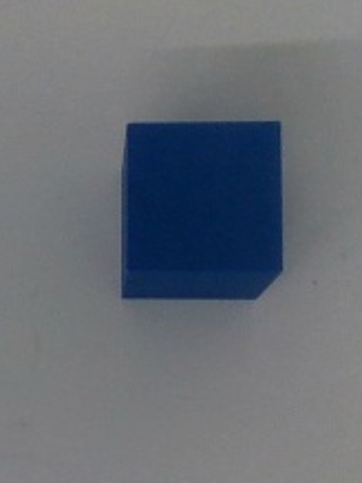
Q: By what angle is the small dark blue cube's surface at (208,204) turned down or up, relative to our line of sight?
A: up by 17°
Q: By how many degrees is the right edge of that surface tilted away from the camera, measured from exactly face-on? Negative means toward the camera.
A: 6
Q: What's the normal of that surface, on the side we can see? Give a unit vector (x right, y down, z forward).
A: (0.08, -0.26, -0.96)
